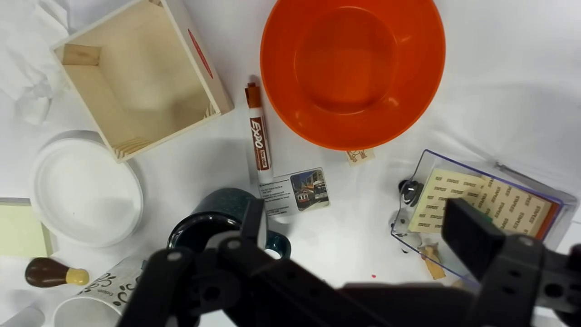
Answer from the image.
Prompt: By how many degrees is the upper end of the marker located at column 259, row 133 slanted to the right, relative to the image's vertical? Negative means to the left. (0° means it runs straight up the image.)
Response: -9

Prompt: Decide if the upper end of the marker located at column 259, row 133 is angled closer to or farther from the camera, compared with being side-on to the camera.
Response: closer

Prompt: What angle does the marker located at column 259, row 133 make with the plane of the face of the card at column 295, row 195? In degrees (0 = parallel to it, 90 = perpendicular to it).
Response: 1 deg

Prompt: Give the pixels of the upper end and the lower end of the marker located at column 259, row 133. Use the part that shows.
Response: column 251, row 82 and column 266, row 183

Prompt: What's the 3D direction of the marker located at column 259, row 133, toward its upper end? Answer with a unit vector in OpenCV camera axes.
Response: [-0.12, -0.96, -0.25]

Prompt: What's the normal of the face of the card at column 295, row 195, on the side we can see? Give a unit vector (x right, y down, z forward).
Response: [-0.07, 0.28, -0.96]

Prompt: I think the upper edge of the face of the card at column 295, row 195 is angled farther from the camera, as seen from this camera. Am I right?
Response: no

